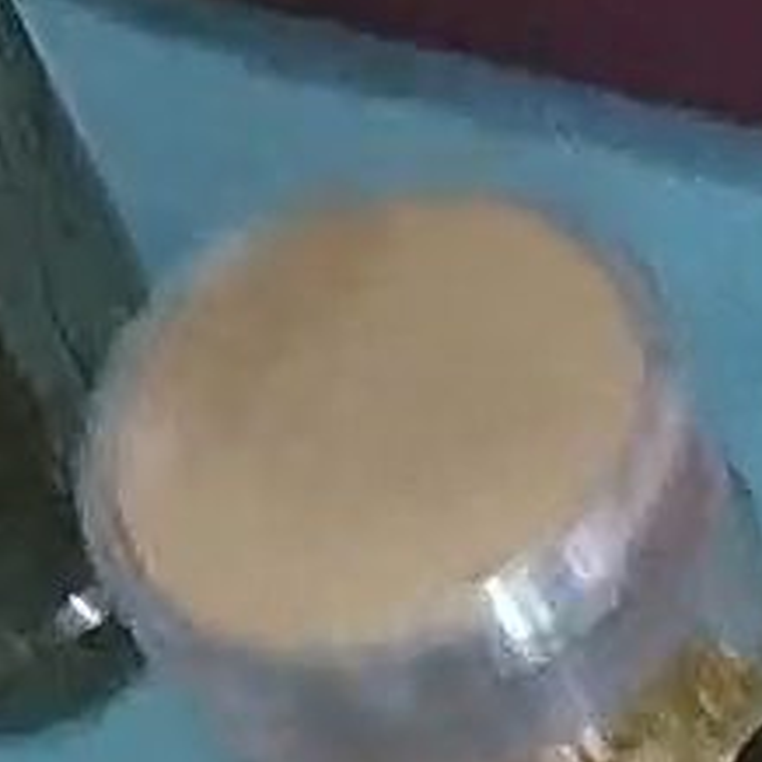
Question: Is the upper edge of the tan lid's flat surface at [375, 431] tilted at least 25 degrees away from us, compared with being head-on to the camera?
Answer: Yes

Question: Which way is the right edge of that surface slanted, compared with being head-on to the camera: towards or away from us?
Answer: Towards

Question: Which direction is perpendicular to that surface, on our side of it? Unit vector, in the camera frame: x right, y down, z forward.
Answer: [-0.33, -0.62, -0.71]

